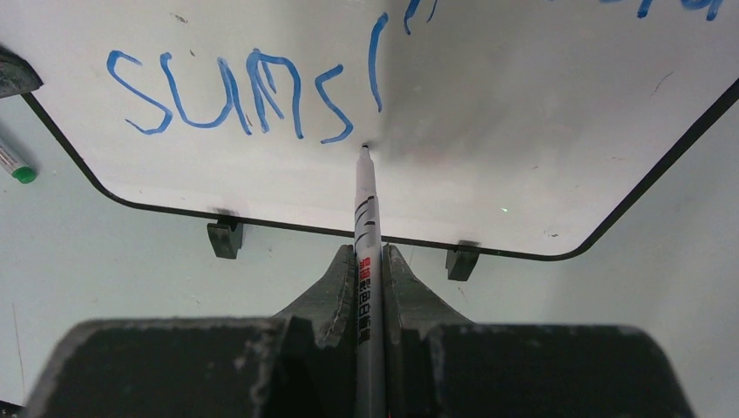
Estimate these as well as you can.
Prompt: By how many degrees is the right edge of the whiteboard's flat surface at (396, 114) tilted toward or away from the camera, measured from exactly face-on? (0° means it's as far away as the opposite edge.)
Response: toward the camera by 2 degrees

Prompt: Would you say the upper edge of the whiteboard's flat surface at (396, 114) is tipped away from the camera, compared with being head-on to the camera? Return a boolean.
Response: false

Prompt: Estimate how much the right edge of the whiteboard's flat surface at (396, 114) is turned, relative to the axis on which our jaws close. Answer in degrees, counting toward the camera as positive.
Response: 4

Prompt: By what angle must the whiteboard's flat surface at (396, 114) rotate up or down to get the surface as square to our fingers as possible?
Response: turn it up by 1 degree

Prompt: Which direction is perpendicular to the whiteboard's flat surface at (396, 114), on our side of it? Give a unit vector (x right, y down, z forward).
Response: [-0.08, 0.78, -0.62]

